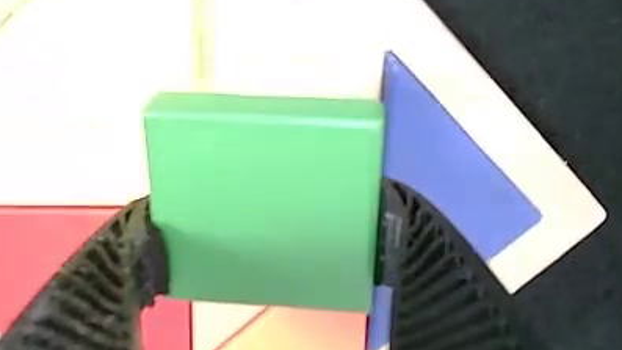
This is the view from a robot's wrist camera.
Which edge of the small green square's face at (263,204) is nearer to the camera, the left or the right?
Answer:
right
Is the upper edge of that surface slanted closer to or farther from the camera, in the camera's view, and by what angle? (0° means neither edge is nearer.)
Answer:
27° closer
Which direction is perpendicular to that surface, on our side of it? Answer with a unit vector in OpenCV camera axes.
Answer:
[-0.09, 0.41, -0.91]
